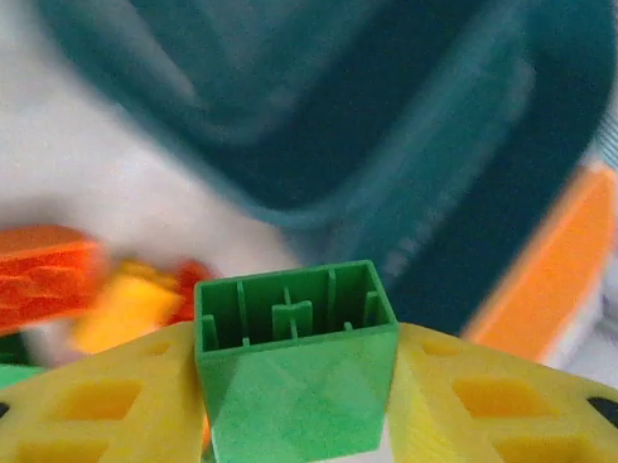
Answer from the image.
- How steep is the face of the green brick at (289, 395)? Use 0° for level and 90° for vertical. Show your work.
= Normal (right, down, forward): [0.20, 0.58, -0.79]
Up: [0.61, 0.44, -0.66]
Result: 26 degrees.
